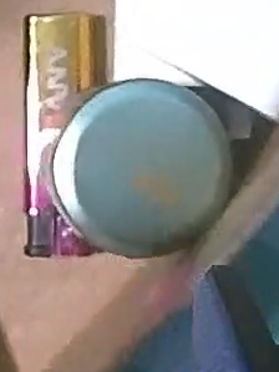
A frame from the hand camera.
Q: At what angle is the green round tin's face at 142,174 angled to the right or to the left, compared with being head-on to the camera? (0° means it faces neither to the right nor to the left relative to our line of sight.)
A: Right by 5°.
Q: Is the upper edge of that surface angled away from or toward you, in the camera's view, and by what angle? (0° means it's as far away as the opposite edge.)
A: Toward by 4°.
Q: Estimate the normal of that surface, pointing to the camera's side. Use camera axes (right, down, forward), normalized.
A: [0.08, 0.09, -0.99]
